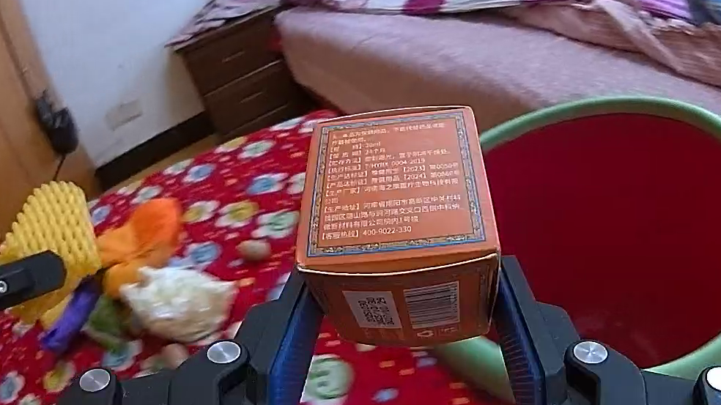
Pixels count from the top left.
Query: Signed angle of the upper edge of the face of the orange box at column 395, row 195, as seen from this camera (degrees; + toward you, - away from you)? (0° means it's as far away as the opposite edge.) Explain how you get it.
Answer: Normal (right, down, forward): [-0.18, -0.58, -0.79]
Result: -37
